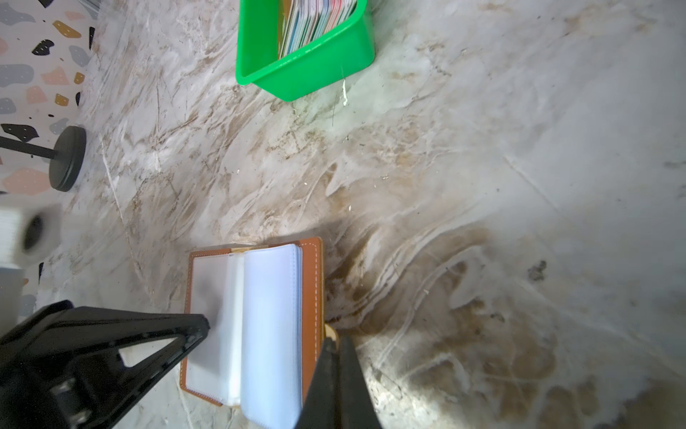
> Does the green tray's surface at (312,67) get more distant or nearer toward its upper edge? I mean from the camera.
nearer
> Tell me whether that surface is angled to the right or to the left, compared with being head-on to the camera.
right
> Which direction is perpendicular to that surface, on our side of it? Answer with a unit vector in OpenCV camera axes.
(0.14, 0.99, 0.00)
